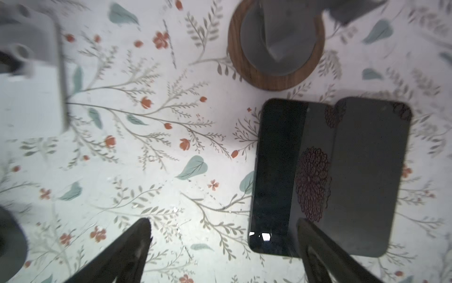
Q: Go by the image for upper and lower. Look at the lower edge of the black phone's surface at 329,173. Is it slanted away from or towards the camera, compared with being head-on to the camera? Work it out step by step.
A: Normal (right, down, forward): (-0.01, 0.08, -1.00)
Result: Away.
